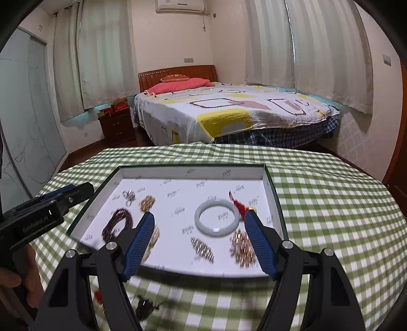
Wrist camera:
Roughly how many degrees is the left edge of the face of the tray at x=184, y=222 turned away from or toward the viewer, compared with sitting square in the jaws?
Away by 6°.
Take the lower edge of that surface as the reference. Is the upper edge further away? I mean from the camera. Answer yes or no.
Yes.
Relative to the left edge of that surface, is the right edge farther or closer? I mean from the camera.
Closer.
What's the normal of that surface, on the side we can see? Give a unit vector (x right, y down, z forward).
(-0.08, -0.84, -0.54)
